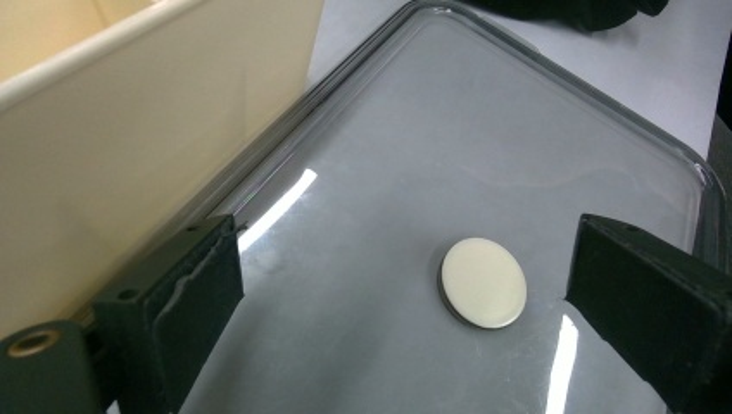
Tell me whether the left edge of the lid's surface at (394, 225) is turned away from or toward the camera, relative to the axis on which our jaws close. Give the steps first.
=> Normal (right, down, forward): [0.24, -0.44, -0.87]
Line between the fingertips: [1.00, 0.00, 0.00]
Result: toward the camera
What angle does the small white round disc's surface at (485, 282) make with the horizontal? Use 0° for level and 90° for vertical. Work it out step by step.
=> Normal (right, down, forward): [0.24, -0.43, -0.87]
Up: [0.24, -0.44, -0.87]
Result: 0 degrees
